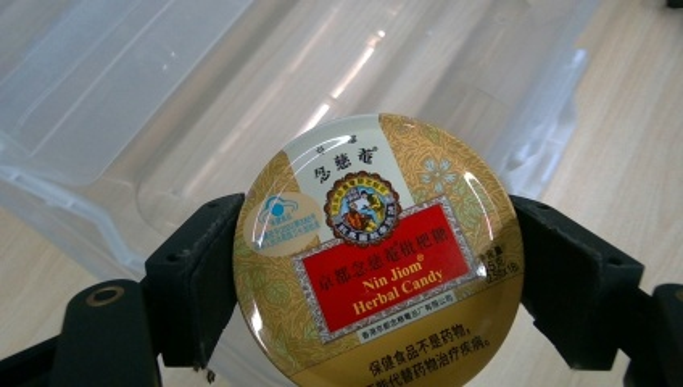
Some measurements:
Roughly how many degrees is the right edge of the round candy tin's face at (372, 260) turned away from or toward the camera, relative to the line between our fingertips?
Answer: 3 degrees away
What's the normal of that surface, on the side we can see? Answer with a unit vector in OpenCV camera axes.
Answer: (0.05, -0.13, -0.99)
